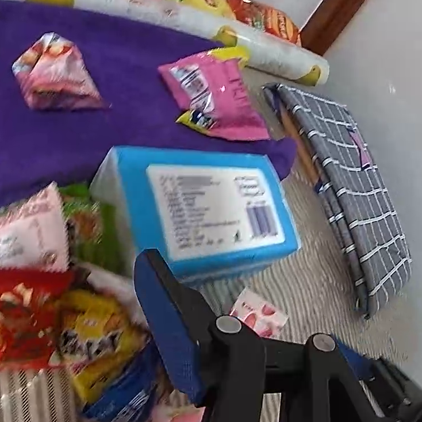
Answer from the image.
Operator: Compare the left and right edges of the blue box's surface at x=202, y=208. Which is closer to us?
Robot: Left.
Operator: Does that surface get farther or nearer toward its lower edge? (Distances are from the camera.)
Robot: Nearer.
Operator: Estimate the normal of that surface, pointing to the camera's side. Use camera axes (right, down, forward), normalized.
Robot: [0.59, -0.42, -0.69]
